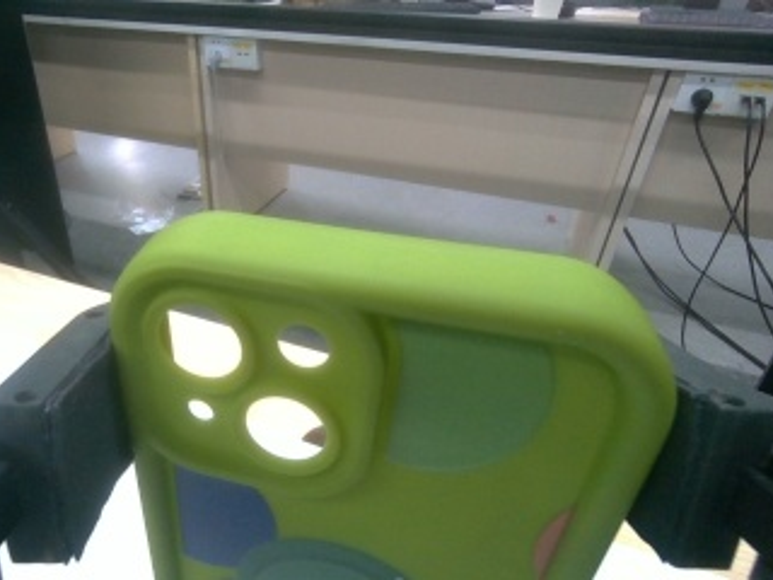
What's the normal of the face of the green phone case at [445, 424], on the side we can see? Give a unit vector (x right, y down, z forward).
[-0.06, 0.39, -0.92]
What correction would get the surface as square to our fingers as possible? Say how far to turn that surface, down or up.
Turn it up by 6 deg
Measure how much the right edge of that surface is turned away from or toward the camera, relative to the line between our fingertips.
Toward by 13 deg
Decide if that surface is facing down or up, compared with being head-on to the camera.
Down
